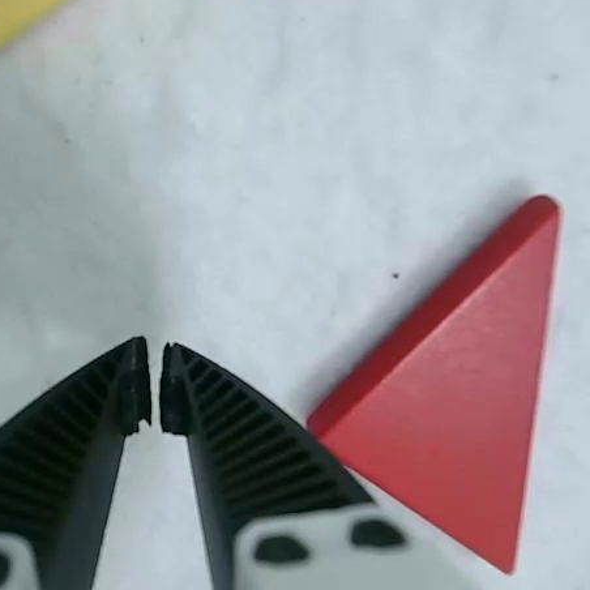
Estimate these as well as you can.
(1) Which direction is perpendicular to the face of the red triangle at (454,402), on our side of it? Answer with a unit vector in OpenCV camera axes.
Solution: [0.18, 0.39, -0.90]
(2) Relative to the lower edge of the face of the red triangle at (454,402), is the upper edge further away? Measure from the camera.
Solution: no
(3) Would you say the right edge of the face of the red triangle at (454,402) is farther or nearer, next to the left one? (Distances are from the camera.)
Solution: farther
